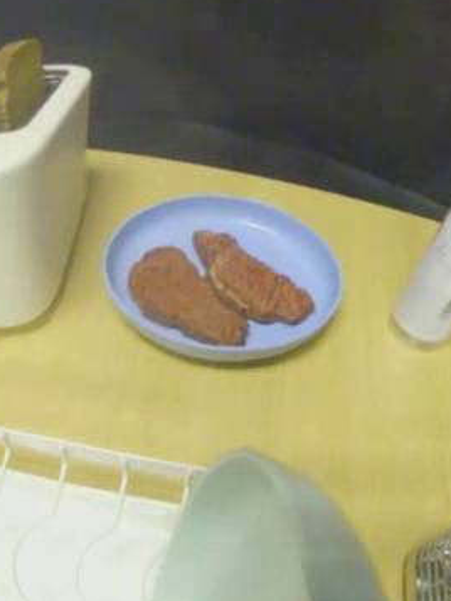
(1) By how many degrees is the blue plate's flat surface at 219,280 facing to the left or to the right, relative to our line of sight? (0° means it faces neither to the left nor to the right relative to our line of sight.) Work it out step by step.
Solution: Normal (right, down, forward): (0.11, -0.72, -0.69)
Result: right by 9°
